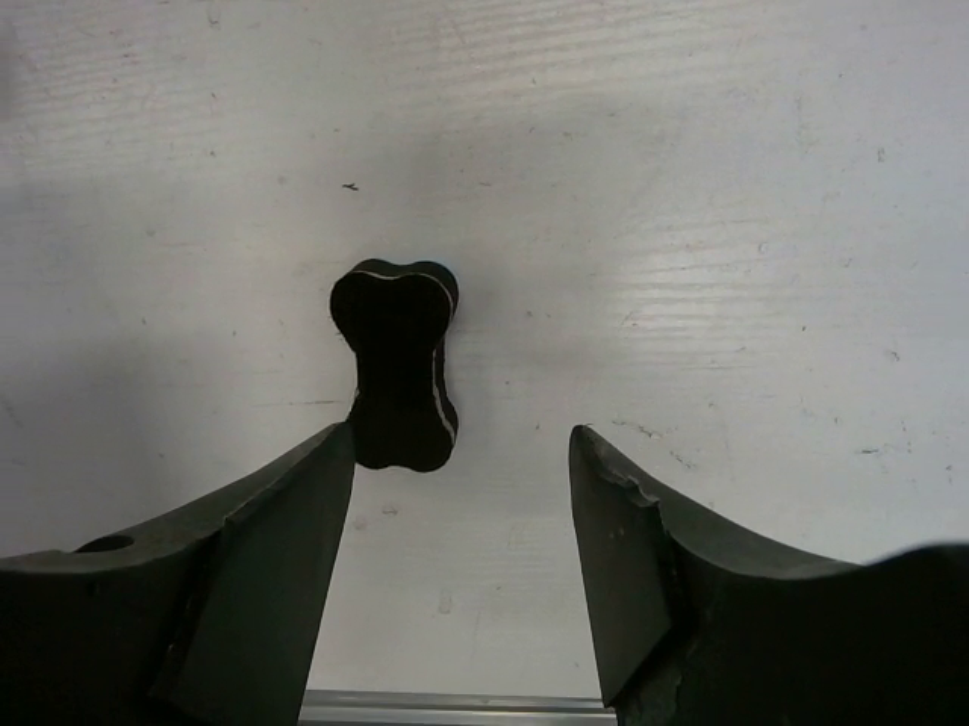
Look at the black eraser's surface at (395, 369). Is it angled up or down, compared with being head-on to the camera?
Down

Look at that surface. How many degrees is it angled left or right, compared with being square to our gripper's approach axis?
3° left

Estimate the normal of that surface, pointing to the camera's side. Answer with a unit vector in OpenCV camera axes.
x=-0.06, y=0.39, z=-0.92

